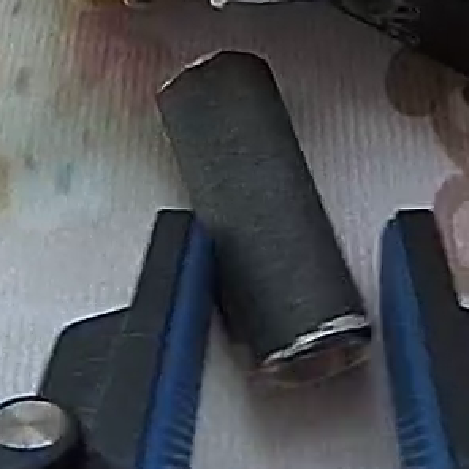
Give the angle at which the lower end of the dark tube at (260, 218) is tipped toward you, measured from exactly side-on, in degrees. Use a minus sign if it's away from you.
32
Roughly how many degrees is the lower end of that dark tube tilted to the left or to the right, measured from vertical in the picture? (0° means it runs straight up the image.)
20 degrees right.
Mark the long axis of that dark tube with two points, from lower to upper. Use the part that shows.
(321, 378) and (202, 57)
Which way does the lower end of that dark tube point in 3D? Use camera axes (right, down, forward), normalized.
x=0.28, y=0.82, z=-0.51
